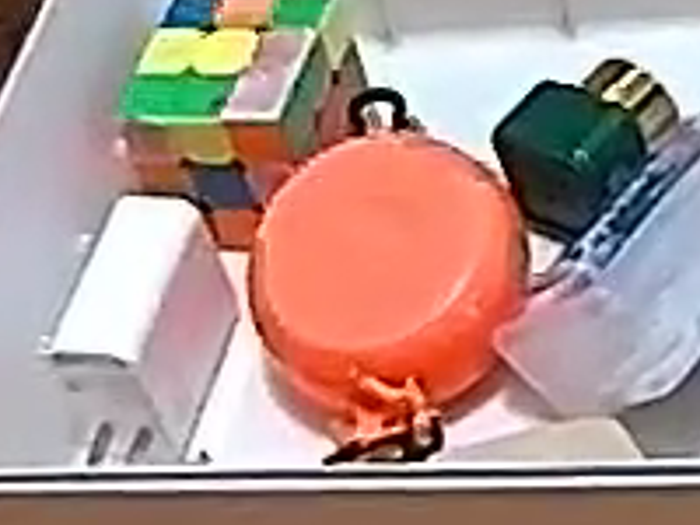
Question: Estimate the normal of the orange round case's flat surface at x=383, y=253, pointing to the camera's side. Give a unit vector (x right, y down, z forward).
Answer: x=-0.26, y=-0.50, z=-0.83

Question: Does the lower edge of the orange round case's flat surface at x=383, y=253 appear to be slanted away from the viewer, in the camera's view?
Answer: No.

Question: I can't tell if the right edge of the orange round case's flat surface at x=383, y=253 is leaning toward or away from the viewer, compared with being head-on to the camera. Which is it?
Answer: Toward.

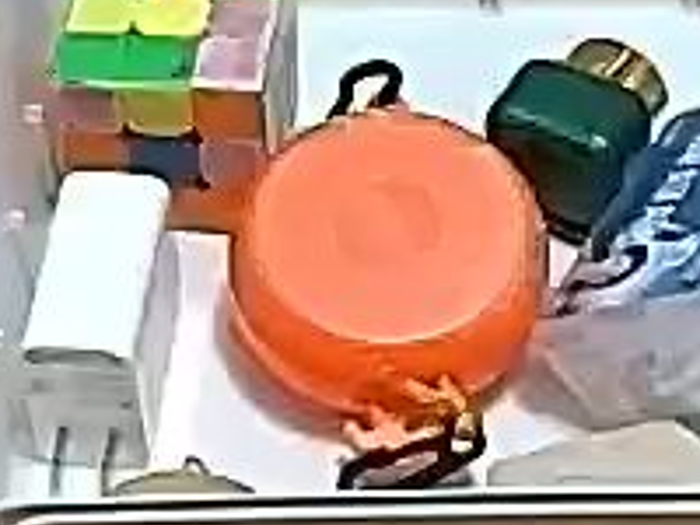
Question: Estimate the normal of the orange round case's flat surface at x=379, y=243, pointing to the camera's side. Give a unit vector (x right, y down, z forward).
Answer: x=0.03, y=-0.46, z=-0.89

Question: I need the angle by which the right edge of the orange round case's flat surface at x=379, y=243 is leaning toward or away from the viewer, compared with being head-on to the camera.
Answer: Away by 3 deg.

